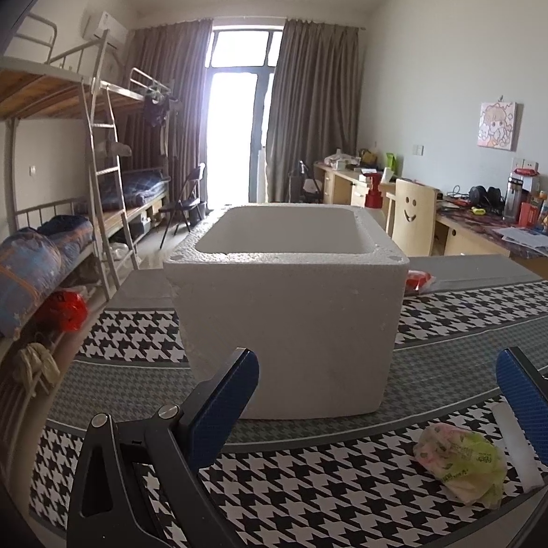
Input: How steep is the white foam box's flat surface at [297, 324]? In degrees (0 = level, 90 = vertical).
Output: 89°
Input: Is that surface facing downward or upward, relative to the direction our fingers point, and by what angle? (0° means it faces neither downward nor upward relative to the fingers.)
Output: downward by 10°
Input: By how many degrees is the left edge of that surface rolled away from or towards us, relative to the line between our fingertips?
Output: towards us by 14°
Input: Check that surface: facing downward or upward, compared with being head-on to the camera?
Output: downward
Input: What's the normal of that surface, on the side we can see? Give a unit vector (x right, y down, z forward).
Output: [-0.07, 0.44, -0.90]
